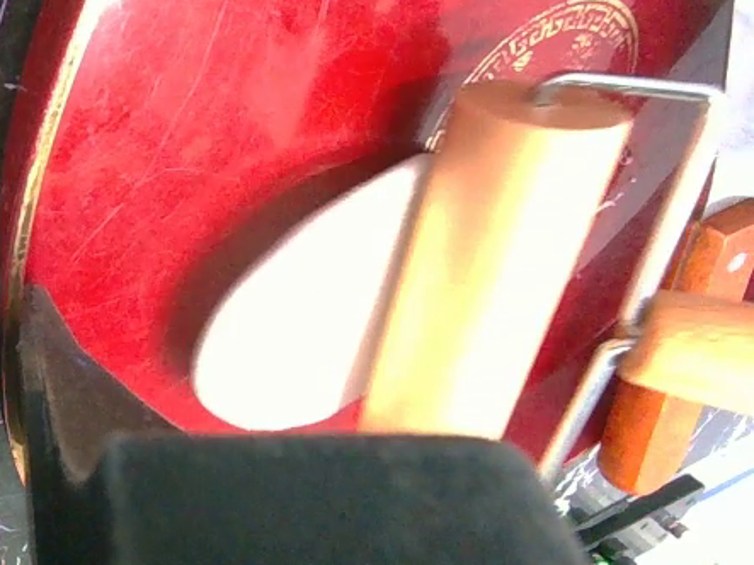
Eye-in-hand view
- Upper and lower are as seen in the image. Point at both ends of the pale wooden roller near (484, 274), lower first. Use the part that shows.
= (415, 455) and (556, 84)
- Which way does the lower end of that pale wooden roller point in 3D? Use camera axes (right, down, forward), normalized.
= [-0.25, 0.84, 0.48]
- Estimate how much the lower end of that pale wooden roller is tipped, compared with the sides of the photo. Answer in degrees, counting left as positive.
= 21
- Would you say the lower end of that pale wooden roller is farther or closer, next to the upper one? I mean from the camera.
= farther
